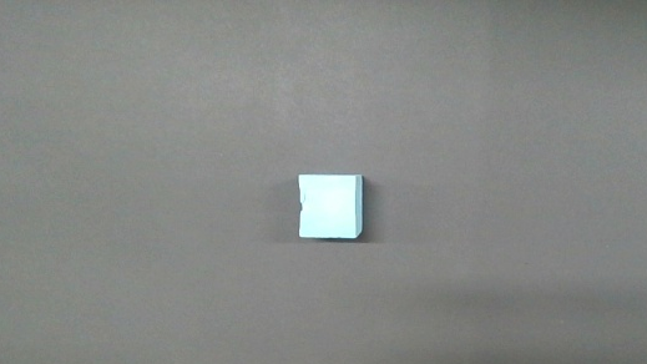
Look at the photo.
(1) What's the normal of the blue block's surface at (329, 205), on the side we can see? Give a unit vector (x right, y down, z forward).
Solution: x=-0.21, y=0.04, z=-0.98
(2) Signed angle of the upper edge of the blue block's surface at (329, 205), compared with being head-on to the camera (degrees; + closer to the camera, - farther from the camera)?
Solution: 5
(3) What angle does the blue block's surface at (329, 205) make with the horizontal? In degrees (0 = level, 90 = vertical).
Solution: 3 degrees
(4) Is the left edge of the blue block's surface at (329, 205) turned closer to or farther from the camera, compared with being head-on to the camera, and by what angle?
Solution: 12 degrees farther
